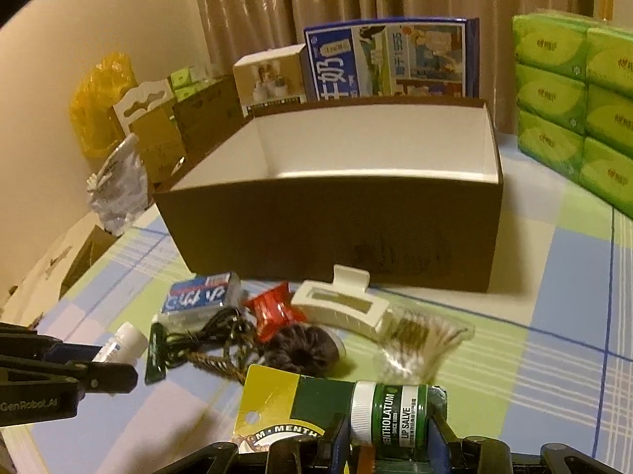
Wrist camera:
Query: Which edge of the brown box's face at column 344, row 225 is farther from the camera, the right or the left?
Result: left
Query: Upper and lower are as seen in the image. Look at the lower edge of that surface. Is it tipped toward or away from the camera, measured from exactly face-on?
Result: away
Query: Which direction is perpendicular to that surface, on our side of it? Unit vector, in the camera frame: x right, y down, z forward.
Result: [-0.31, 0.61, -0.73]
